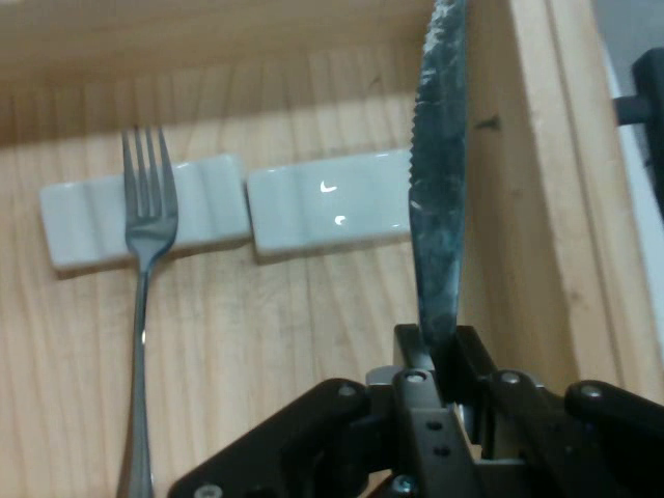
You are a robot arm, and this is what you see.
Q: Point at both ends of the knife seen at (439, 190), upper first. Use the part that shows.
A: (444, 0) and (436, 368)
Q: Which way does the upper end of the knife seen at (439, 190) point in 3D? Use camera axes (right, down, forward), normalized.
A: (0.00, -1.00, -0.09)
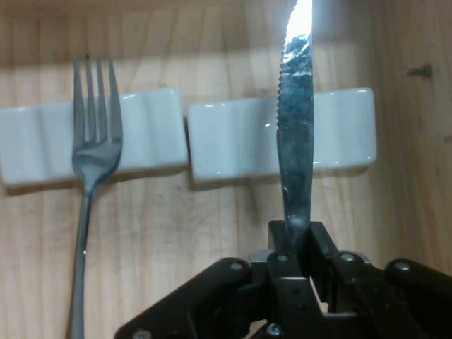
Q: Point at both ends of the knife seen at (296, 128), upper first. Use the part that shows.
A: (297, 0) and (296, 248)
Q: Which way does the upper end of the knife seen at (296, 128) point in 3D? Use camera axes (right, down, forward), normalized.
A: (0.01, -1.00, 0.04)
